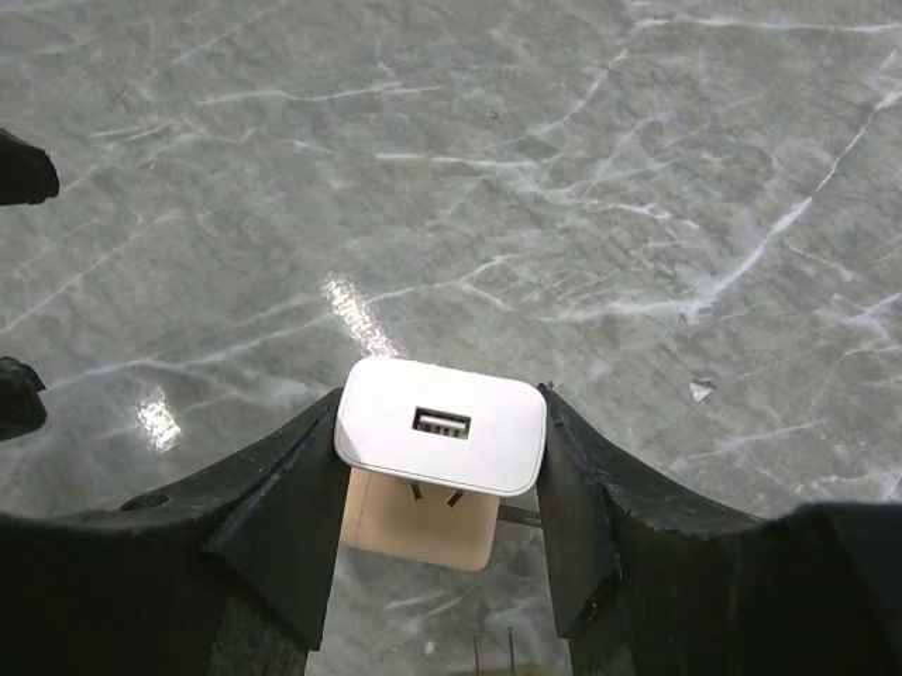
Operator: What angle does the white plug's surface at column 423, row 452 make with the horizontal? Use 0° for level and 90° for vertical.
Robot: 5°
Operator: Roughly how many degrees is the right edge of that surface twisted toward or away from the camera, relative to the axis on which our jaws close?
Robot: Away from the camera by 2°
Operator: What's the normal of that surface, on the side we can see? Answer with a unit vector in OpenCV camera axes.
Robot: x=0.01, y=-0.25, z=-0.97
